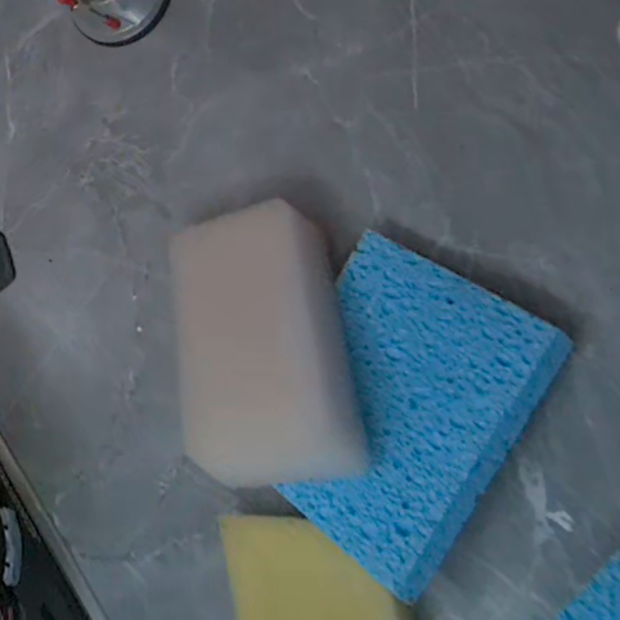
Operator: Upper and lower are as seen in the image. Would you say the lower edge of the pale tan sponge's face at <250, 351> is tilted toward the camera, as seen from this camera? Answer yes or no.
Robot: yes
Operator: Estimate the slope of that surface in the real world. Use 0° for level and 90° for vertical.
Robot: 17°
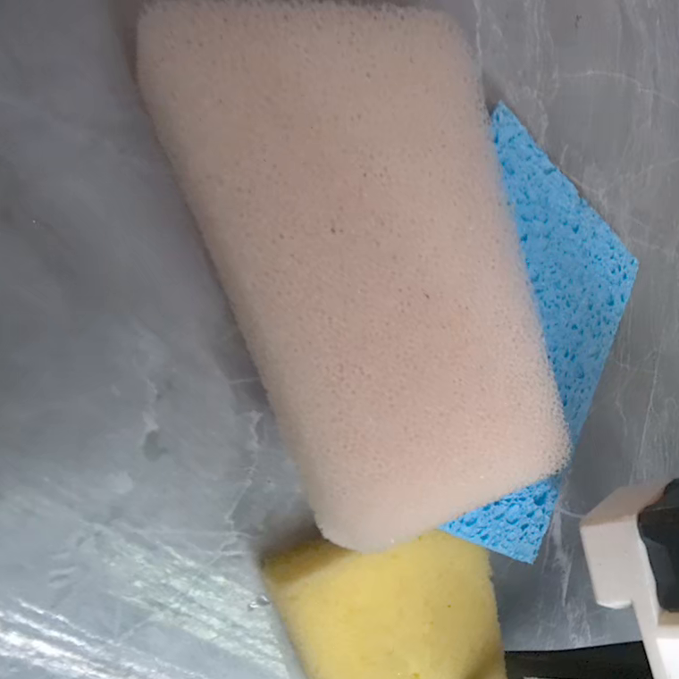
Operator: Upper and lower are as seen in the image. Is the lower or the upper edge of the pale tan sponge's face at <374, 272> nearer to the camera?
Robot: lower
